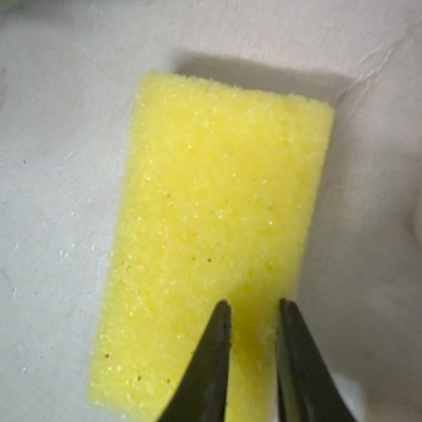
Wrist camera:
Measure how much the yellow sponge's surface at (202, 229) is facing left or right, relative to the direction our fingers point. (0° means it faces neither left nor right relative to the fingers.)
left by 10 deg
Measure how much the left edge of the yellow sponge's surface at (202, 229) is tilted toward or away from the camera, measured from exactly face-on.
away by 20 deg
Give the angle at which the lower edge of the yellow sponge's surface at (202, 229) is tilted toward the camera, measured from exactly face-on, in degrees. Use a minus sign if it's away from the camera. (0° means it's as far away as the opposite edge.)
-11
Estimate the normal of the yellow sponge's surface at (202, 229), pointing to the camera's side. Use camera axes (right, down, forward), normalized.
(-0.31, 0.13, -0.94)
